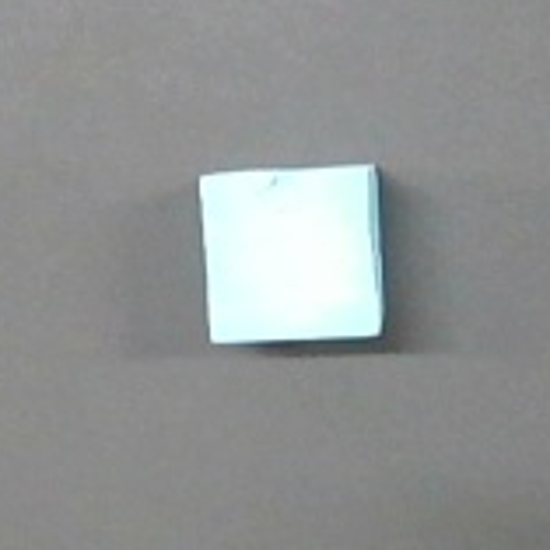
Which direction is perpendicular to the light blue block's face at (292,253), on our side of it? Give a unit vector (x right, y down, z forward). x=-0.17, y=0.07, z=-0.98
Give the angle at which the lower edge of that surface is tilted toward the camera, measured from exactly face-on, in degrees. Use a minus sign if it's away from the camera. -3
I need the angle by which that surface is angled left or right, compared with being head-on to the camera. 9 deg left
